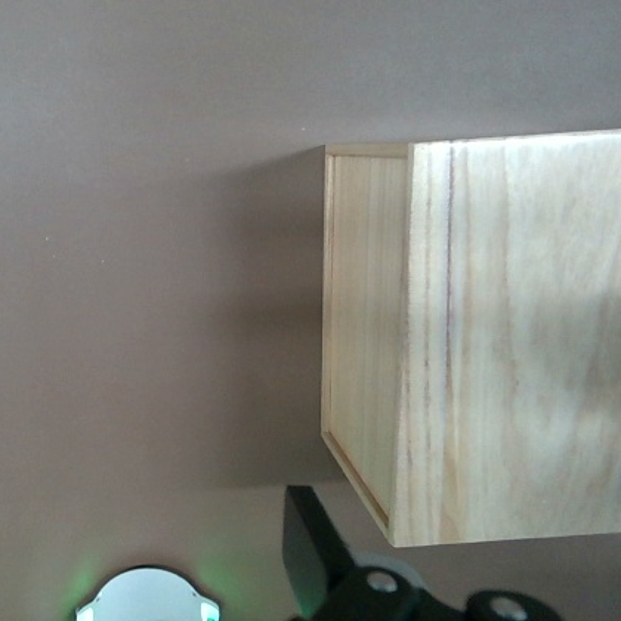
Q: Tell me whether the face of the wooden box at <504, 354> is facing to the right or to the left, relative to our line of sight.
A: to the right
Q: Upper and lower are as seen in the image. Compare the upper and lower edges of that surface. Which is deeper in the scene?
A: the lower edge
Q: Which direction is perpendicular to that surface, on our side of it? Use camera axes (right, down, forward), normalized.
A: [0.28, 0.27, -0.92]
